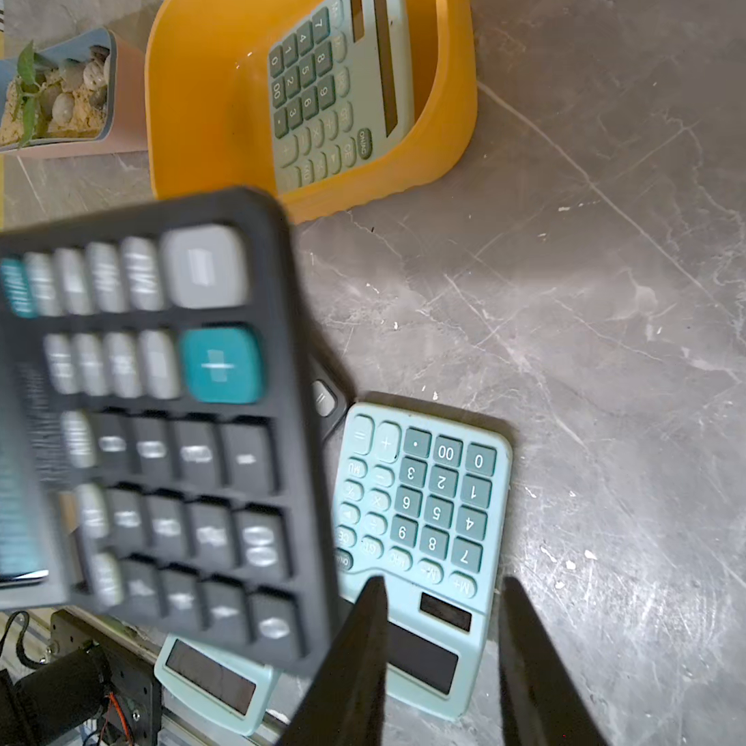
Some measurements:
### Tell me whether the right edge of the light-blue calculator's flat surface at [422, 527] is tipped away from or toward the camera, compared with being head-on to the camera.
Toward

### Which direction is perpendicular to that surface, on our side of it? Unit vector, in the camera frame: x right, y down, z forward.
[-0.55, -0.08, -0.83]

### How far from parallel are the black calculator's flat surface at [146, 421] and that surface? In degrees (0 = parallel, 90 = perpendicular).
19°

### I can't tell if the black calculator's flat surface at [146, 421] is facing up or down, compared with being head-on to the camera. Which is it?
Down

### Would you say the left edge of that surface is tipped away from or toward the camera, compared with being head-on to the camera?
Away

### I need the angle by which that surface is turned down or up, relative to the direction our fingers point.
17° up

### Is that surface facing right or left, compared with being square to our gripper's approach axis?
Left

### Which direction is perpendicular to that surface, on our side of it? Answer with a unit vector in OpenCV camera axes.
[-0.44, 0.22, -0.87]

